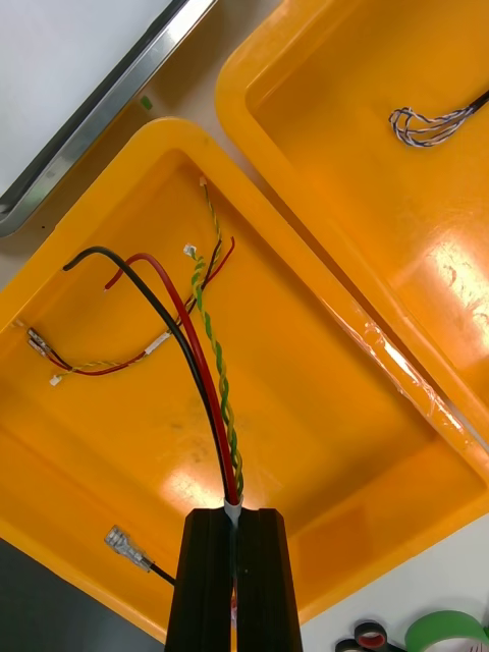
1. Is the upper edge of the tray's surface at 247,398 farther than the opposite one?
no
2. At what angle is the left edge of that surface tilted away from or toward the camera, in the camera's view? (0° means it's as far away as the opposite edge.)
2 degrees toward
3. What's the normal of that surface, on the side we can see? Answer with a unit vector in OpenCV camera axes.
x=0.03, y=0.35, z=-0.94
